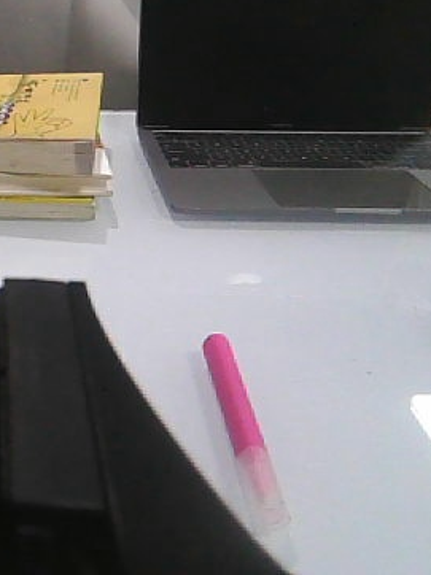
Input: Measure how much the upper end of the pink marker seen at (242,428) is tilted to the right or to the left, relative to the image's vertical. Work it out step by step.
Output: Ends: upper (211,334); lower (276,530)
Result: To the left by 18 degrees
